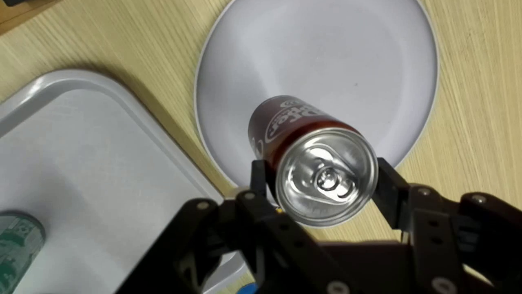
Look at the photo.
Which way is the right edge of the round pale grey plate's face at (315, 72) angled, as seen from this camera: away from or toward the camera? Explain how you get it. Normal (right, down, forward): (0.18, 0.38, -0.91)
Result: away
